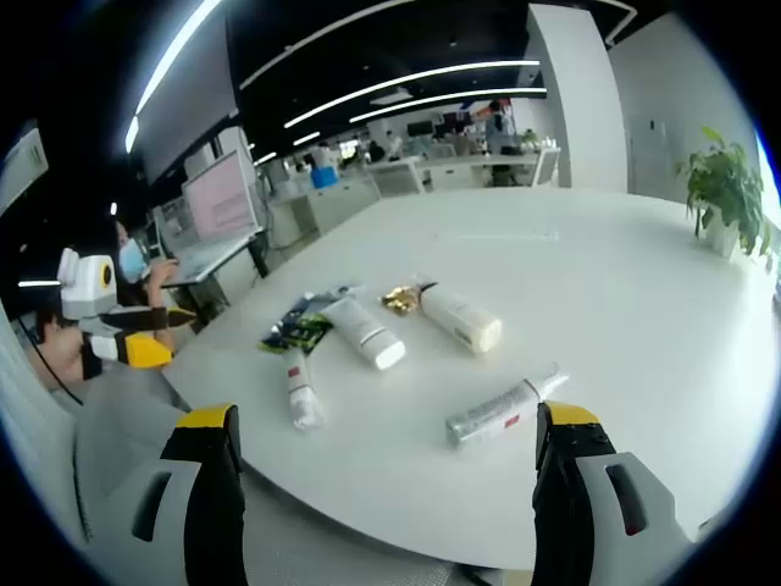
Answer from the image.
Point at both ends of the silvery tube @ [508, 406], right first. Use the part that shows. [564, 369] and [448, 437]
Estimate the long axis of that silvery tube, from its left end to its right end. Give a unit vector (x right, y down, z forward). [0.93, -0.33, 0.15]
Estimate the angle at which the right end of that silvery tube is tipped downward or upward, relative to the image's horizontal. up by 30°
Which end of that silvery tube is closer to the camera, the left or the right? left
